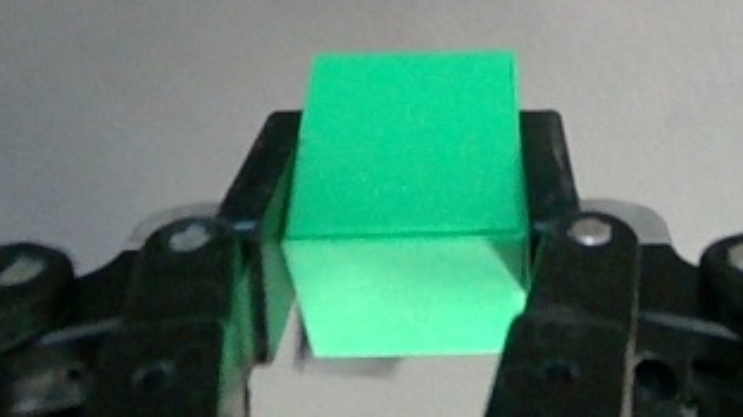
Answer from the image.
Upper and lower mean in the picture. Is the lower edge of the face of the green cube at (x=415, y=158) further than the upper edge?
no
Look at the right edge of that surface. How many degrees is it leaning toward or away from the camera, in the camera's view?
toward the camera by 3°
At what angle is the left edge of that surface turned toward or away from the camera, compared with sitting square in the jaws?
toward the camera by 1°
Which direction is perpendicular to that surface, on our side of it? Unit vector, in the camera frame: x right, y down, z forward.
x=-0.08, y=-0.56, z=-0.82
